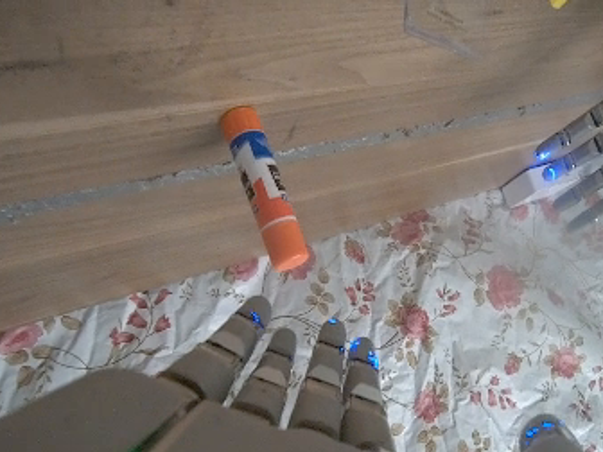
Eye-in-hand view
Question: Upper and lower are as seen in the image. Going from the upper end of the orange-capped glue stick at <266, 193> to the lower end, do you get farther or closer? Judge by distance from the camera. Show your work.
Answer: Ends: lower <293, 268>; upper <235, 107>
Axis, upper to lower (right, down, forward): [0.34, 0.90, -0.27]
Result: Closer.

